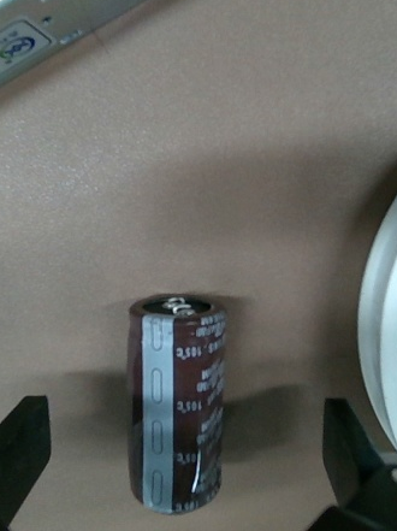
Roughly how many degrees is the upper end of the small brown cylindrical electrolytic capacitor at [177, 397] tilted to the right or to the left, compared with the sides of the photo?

0 degrees

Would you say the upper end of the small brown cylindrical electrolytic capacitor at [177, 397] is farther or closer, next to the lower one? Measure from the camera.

closer

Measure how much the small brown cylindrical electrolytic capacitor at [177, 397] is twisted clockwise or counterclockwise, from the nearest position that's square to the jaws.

2 degrees CW

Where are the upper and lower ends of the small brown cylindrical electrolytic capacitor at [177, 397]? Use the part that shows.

[177, 295] and [178, 513]

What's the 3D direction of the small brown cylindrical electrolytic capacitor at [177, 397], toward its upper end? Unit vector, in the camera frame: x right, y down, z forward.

x=0.01, y=-0.98, z=-0.19

